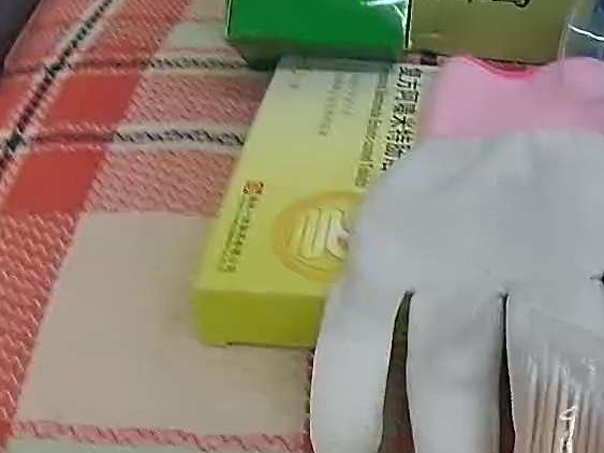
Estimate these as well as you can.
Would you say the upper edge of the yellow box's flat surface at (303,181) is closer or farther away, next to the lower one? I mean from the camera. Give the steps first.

Normal (right, down, forward): (-0.03, -0.76, -0.65)
Result: Farther away

